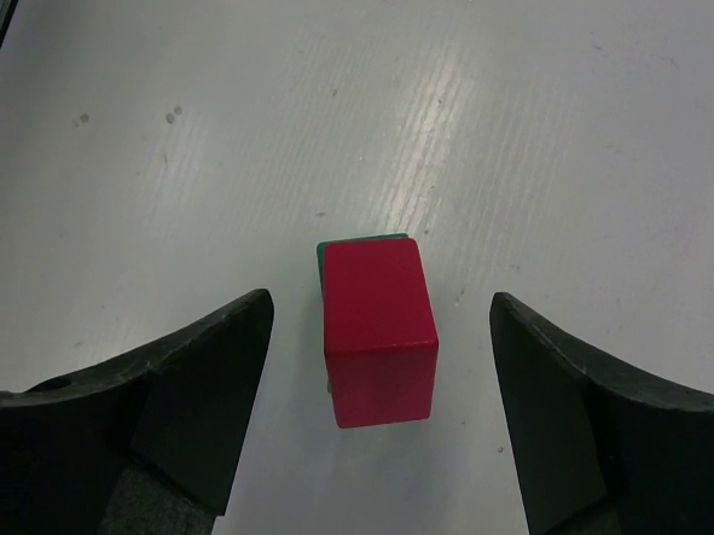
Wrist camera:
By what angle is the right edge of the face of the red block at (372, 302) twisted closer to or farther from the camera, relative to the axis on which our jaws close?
farther from the camera by 3 degrees
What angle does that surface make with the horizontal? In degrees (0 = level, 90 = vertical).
45 degrees
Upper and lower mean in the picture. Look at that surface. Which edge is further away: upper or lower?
the upper edge
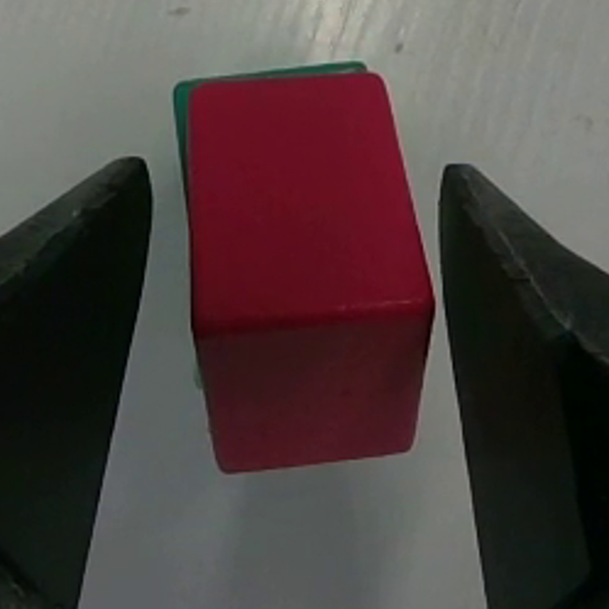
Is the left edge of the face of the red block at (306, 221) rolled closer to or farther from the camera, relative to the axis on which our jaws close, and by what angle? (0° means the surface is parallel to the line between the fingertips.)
closer to the camera by 2 degrees
